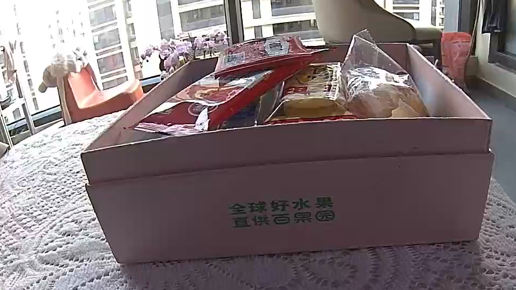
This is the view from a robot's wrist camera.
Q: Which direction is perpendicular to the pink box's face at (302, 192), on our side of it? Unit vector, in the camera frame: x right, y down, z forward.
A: (-0.12, 0.36, -0.93)
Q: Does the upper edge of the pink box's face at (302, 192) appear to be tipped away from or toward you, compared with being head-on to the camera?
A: toward
